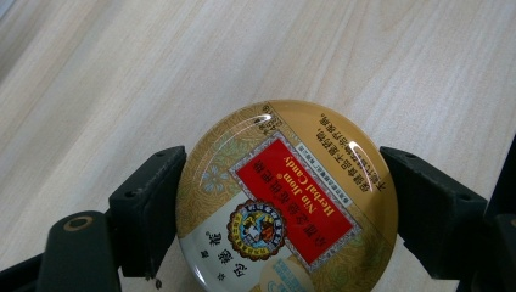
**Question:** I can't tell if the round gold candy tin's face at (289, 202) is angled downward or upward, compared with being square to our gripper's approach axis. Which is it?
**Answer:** upward

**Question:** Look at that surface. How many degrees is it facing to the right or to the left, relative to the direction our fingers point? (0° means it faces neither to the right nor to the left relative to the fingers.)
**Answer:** 2° to the left

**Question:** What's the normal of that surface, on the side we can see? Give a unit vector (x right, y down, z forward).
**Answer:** (-0.02, -0.13, -0.99)

